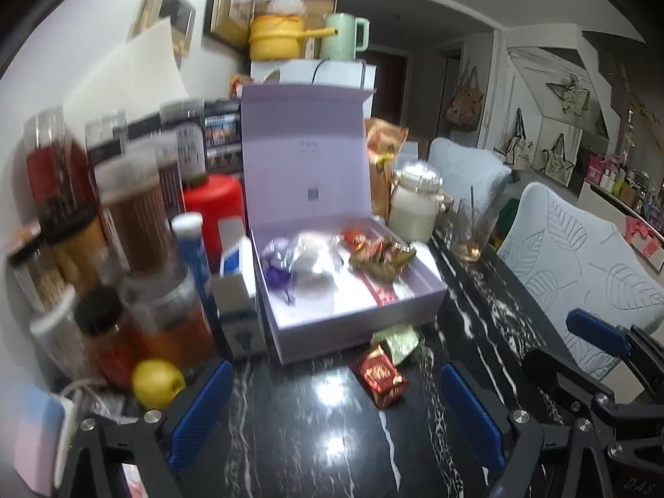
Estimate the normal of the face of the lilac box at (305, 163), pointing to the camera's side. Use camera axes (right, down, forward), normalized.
[0.36, 0.13, -0.92]
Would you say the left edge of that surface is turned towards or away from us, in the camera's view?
Towards
